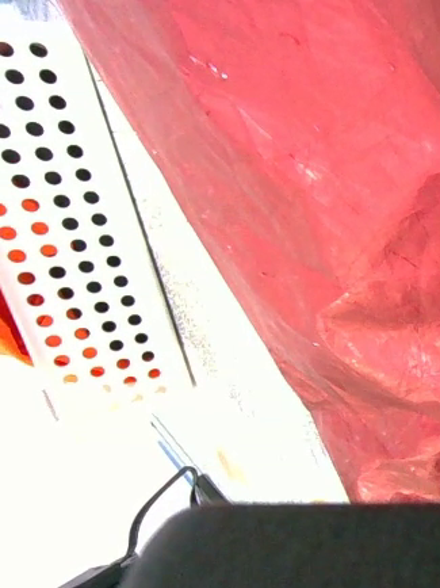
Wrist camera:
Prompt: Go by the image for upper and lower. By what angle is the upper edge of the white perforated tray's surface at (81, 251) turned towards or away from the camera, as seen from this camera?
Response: 9° towards

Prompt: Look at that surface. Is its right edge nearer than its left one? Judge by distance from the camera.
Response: No

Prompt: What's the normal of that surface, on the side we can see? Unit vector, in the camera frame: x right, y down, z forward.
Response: (0.36, 0.20, -0.91)

